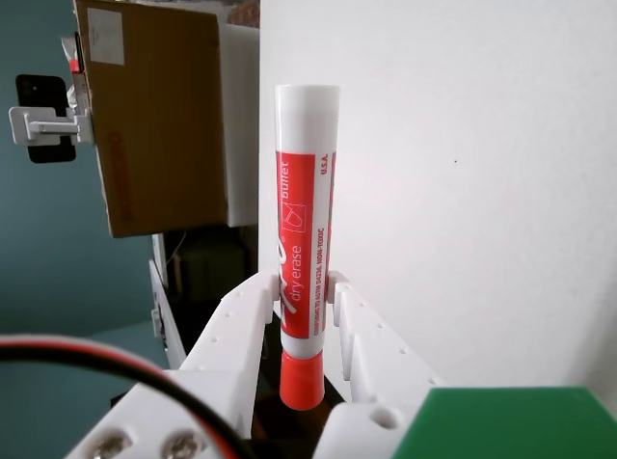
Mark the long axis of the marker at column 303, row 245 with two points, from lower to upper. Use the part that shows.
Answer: column 301, row 410 and column 306, row 84
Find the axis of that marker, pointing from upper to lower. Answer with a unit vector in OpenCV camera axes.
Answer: [-0.02, 0.91, 0.41]
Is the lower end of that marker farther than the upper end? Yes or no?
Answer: yes
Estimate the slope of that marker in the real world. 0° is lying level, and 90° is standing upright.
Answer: 4 degrees
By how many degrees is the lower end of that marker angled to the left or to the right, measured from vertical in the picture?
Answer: 1 degree left
